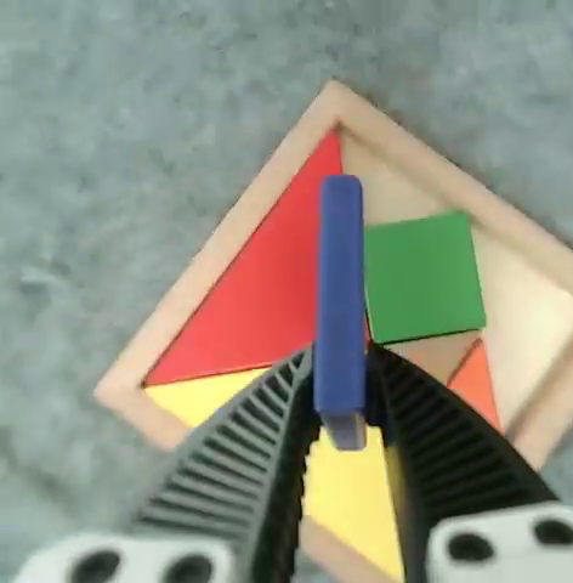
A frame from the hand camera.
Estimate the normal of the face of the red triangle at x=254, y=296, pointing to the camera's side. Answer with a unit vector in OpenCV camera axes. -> x=-0.17, y=-0.09, z=-0.98
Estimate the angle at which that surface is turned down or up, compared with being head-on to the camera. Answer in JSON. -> {"direction": "up", "degrees": 5}
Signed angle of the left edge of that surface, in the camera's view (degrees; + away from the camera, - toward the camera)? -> 13
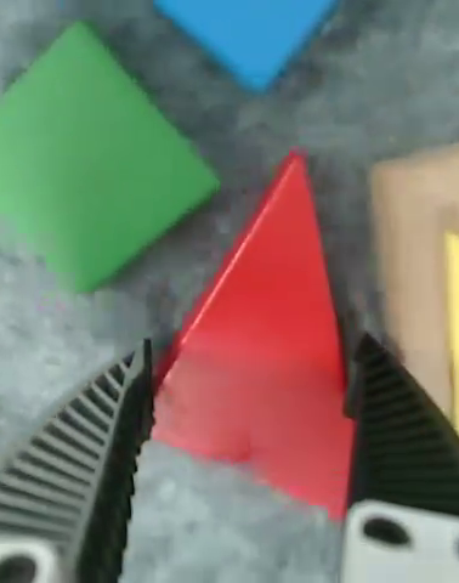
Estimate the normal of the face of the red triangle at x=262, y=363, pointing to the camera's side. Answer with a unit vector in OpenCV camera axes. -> x=0.03, y=0.44, z=-0.90
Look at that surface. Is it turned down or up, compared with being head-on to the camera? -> Down.
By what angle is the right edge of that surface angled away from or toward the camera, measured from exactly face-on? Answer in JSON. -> {"direction": "away", "degrees": 5}
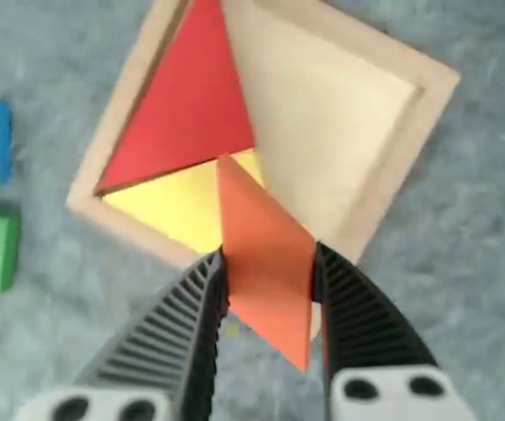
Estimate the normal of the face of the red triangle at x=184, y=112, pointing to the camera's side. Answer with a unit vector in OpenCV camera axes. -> x=-0.17, y=0.07, z=-0.98
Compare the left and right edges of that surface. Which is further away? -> Left.
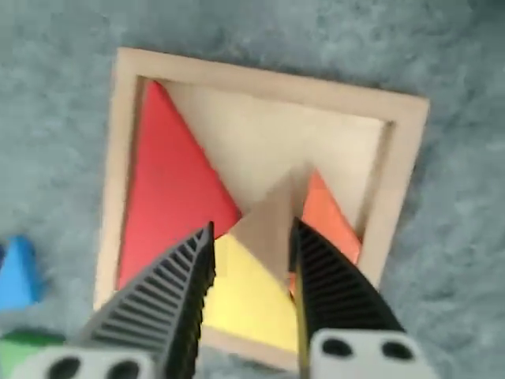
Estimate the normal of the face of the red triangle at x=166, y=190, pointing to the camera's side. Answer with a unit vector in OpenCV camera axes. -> x=-0.19, y=0.16, z=-0.97
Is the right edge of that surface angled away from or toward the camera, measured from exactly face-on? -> Toward.
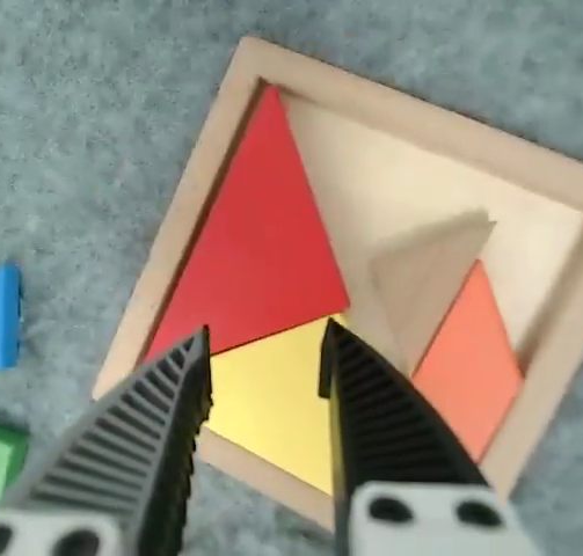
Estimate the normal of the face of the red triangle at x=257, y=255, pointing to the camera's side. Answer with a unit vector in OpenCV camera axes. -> x=-0.16, y=-0.01, z=-0.99
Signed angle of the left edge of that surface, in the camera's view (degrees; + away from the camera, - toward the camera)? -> 13
